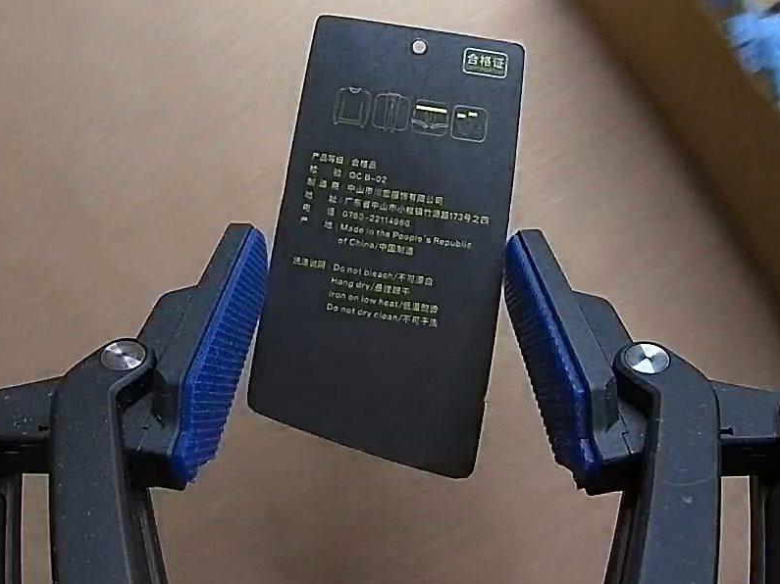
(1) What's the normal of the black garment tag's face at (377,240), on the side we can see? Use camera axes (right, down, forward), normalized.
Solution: [-0.06, -0.08, -1.00]
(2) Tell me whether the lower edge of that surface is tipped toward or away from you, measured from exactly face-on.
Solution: toward
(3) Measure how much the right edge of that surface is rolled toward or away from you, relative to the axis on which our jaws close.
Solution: 5° toward
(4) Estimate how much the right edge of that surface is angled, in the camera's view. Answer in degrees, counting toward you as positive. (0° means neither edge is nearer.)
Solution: 5
